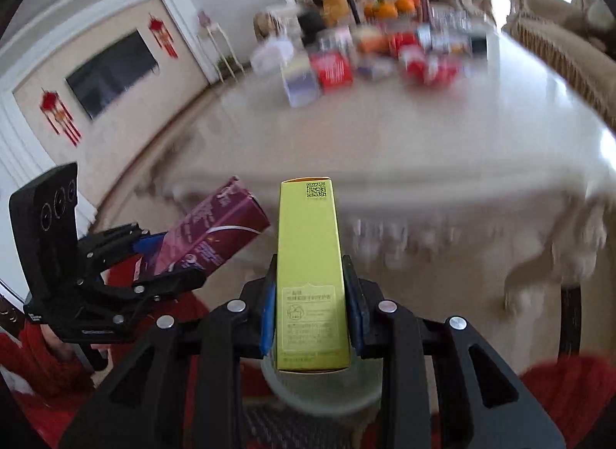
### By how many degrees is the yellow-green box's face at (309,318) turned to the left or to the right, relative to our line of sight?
3 degrees to the left

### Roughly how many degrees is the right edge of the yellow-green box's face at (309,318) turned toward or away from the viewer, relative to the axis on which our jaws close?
3 degrees toward the viewer

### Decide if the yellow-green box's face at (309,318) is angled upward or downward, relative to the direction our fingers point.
Upward

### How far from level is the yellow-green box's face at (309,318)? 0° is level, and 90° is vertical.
21 degrees

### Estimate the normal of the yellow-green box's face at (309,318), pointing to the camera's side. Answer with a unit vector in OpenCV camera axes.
x=-0.06, y=-0.40, z=-0.92

